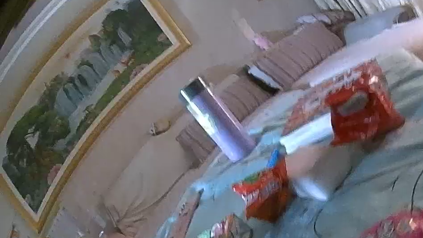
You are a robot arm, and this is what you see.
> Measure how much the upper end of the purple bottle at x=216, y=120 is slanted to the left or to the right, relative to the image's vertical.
39° left.
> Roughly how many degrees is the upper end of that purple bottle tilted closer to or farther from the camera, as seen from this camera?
1° closer.
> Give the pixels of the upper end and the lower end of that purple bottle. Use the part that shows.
x=187, y=84 and x=246, y=156
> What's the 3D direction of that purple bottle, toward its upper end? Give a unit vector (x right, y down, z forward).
x=-0.65, y=-0.76, z=0.01
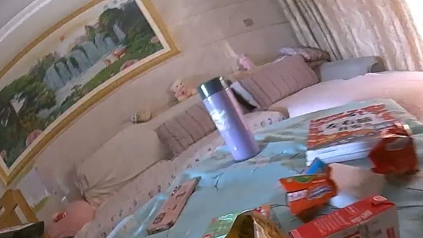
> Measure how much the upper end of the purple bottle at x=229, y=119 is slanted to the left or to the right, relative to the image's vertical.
27° left.
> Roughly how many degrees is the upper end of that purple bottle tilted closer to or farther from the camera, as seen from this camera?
4° closer.
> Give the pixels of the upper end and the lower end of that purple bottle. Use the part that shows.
x=209, y=80 and x=248, y=158
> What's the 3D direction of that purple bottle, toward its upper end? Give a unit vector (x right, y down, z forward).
x=-0.45, y=-0.89, z=-0.04
